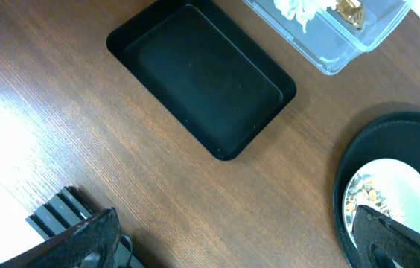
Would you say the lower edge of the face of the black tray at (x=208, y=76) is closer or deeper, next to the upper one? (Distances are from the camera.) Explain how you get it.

Normal (right, down, forward): [0.06, -0.19, -0.98]
Result: Closer.

